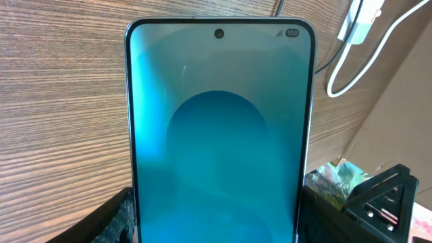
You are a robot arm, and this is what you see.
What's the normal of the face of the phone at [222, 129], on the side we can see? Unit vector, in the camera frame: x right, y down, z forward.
x=-0.01, y=0.21, z=-0.98
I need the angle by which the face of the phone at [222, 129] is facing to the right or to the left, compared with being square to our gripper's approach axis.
0°
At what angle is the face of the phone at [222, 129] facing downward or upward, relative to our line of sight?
14° downward
